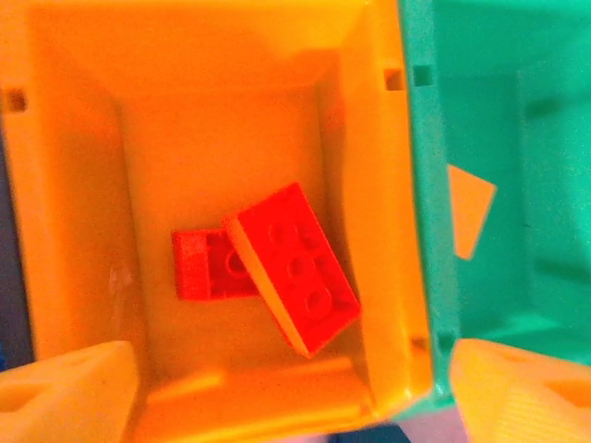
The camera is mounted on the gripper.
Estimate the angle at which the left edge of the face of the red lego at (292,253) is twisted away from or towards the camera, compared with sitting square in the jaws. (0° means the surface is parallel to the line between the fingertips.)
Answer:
25 degrees towards the camera.
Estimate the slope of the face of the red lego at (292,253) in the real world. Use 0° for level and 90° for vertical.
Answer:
19 degrees.
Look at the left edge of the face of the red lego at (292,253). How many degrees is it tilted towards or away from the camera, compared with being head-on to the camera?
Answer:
26 degrees towards the camera.
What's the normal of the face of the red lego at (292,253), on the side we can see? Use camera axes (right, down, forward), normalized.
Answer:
[0.44, -0.15, -0.89]
